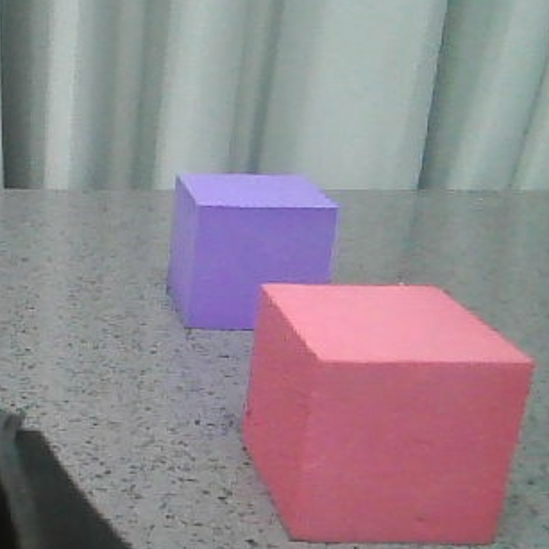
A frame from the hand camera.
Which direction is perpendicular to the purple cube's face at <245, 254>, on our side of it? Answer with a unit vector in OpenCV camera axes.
(0.23, 0.34, -0.91)
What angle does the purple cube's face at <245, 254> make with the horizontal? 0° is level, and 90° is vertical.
89 deg
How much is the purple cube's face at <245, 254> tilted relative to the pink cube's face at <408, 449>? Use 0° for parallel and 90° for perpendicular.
3 deg
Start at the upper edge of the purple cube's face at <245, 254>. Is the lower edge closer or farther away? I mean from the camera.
farther away
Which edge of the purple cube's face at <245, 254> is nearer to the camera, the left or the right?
left
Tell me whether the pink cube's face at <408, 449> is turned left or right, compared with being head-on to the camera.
right
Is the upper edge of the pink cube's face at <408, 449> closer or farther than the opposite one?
closer
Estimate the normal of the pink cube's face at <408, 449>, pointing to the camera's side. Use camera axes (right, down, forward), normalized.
(0.27, 0.34, -0.90)
